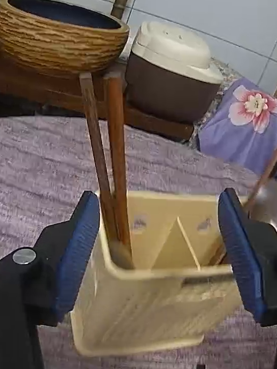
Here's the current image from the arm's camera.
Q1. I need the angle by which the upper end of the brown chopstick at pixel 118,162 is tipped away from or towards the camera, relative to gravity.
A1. away by 8 deg

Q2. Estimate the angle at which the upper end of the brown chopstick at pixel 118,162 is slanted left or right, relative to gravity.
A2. left by 20 deg

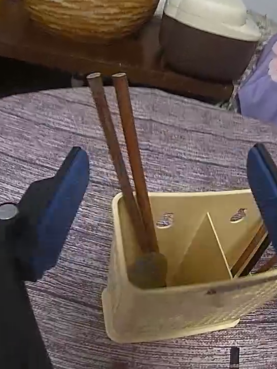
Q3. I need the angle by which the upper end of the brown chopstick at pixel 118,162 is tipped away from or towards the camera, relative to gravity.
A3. away by 10 deg

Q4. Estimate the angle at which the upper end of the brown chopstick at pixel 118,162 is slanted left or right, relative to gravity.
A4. left by 24 deg

